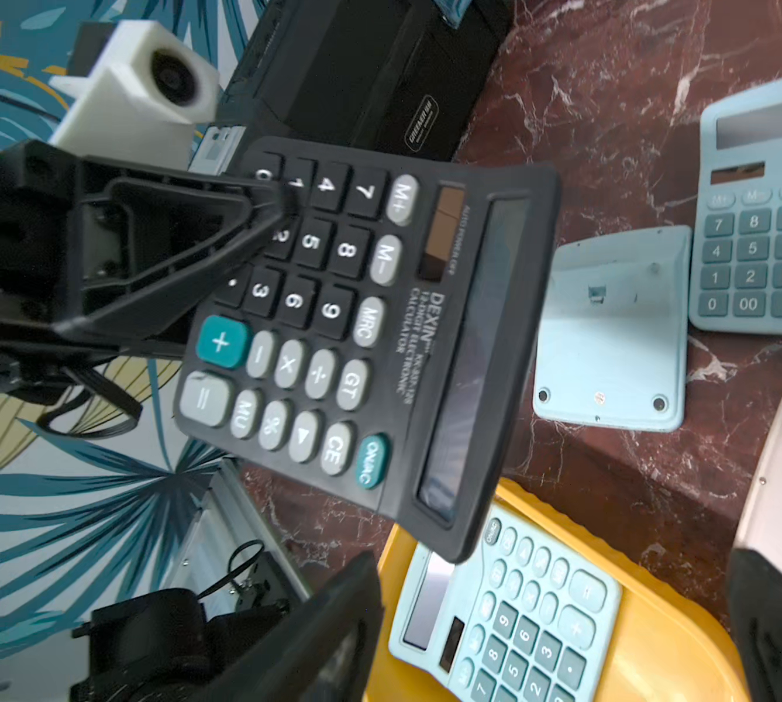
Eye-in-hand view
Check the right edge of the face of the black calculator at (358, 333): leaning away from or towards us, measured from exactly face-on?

Towards us.

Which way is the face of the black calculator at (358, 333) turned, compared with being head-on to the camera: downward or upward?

Upward.

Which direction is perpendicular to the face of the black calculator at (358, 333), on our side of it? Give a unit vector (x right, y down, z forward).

[-0.57, -0.10, -0.82]

